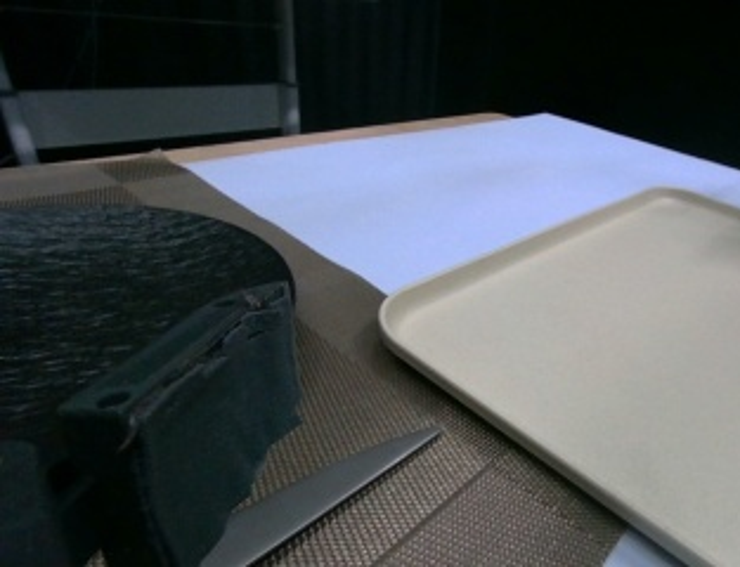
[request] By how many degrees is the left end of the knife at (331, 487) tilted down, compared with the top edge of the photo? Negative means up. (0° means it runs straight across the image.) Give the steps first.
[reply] Ends: left (200, 562); right (438, 425)
Result: 30
